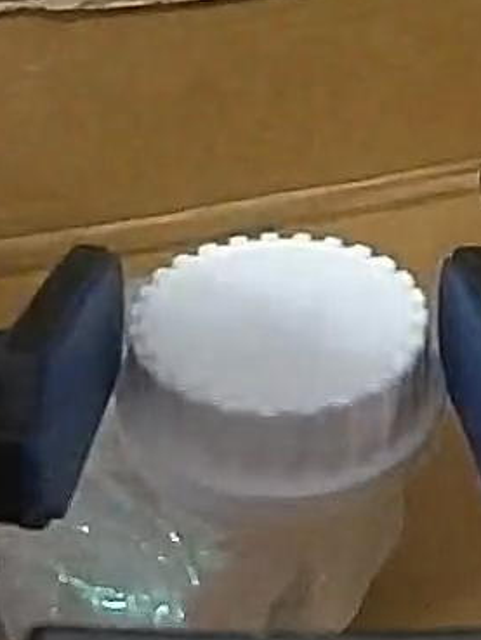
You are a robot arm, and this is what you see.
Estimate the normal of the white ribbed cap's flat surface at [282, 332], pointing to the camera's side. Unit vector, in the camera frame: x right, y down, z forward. [-0.08, -0.76, -0.65]
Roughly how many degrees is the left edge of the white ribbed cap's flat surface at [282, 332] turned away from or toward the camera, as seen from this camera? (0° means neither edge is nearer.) away by 6°
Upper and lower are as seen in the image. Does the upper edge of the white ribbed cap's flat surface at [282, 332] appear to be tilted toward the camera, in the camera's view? no
